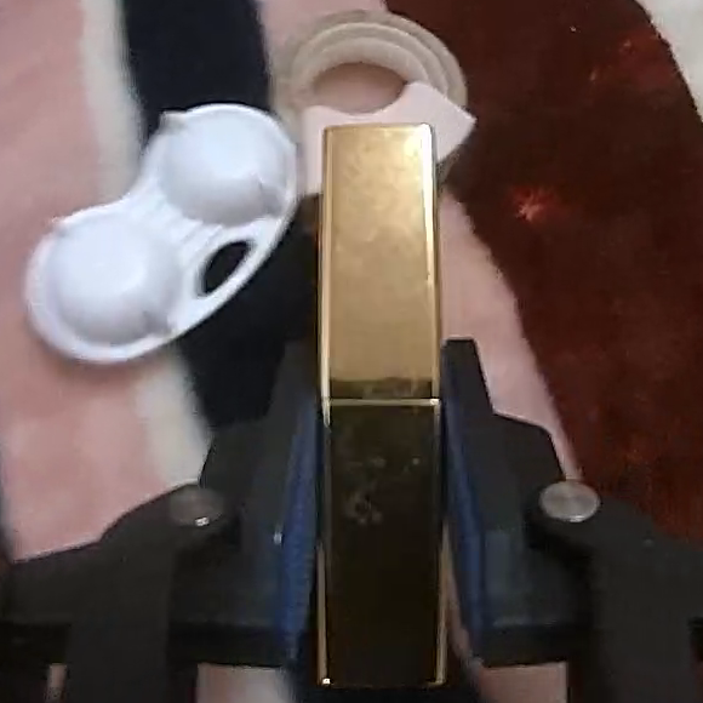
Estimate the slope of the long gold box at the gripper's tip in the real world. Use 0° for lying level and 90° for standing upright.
15°

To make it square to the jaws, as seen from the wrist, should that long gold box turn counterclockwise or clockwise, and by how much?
turn it 1° counterclockwise

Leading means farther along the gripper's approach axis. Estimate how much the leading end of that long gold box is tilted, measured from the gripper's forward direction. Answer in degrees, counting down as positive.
-54

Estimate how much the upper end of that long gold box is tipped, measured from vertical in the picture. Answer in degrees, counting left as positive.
0

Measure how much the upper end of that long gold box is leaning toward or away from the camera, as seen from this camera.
3° away

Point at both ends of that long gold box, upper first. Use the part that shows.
column 382, row 123 and column 378, row 689

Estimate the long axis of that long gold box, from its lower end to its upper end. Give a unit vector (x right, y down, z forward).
[0.02, -0.99, 0.12]

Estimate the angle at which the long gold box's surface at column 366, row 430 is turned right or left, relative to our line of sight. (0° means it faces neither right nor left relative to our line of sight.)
3° right

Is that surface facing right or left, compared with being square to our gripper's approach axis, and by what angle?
3° right

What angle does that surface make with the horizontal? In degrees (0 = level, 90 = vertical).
16°

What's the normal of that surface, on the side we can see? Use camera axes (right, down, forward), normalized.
[0.02, -0.12, -0.99]

